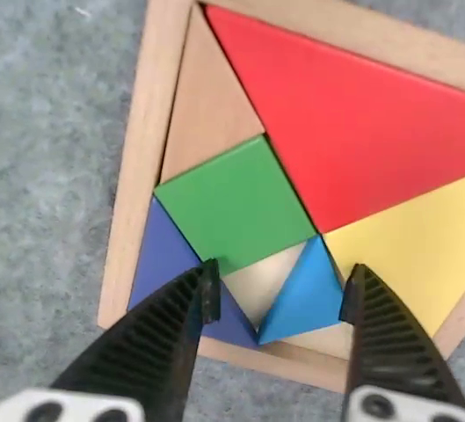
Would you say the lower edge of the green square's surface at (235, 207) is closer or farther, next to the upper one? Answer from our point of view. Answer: Farther
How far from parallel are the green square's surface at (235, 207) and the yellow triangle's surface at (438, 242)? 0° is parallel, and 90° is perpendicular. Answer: 2°
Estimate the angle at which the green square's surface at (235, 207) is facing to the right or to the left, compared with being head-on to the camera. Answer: Left by 2°
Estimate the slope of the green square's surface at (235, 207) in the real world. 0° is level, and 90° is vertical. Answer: 2°
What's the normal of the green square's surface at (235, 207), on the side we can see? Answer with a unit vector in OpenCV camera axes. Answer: x=-0.04, y=0.49, z=-0.87
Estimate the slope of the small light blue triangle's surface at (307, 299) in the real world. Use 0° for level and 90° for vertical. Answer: 7°
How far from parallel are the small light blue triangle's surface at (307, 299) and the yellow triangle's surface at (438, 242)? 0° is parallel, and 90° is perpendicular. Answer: 3°
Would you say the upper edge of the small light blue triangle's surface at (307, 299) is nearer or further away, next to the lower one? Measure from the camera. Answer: Nearer
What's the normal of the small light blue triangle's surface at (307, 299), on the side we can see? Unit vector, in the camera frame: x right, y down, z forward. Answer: x=-0.11, y=0.44, z=-0.89
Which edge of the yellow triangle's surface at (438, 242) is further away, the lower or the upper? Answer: Lower
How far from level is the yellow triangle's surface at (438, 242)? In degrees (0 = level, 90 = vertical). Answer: 4°
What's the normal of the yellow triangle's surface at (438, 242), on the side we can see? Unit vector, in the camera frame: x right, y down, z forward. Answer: x=-0.08, y=0.47, z=-0.88
